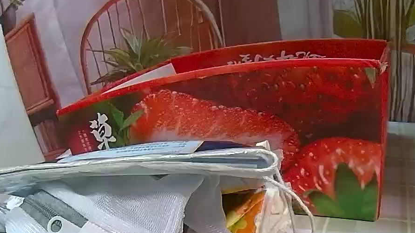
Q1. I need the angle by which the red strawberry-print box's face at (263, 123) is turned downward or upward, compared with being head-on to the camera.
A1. 21 deg downward.

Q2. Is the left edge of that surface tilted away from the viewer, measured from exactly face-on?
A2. Yes.

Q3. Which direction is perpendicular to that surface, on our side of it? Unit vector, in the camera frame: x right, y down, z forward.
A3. [-0.45, 0.34, -0.83]

